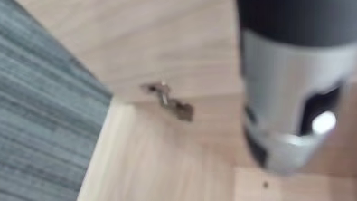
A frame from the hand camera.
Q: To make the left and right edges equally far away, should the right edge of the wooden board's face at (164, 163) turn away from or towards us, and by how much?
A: turn it 42 degrees towards us
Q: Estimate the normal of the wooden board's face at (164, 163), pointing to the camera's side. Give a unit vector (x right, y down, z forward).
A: (0.71, -0.04, -0.71)
